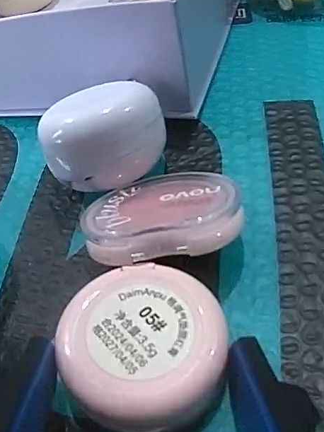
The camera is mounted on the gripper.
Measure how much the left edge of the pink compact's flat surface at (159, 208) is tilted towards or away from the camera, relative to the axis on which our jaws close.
17° away
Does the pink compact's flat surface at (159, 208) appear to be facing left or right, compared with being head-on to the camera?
left
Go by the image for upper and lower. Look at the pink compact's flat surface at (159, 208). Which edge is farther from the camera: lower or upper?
upper
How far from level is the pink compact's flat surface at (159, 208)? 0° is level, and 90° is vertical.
16°
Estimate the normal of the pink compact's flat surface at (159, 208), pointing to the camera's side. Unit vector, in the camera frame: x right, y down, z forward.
(-0.27, -0.80, -0.54)
